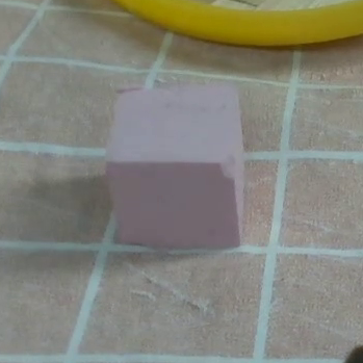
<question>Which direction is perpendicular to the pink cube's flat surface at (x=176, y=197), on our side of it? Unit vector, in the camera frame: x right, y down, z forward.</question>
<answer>x=-0.12, y=0.68, z=-0.72</answer>
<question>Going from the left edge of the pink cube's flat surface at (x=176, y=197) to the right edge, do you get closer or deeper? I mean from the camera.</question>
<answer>Closer</answer>
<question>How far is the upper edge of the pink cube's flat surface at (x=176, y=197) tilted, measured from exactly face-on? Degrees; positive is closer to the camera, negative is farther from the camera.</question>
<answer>44</answer>
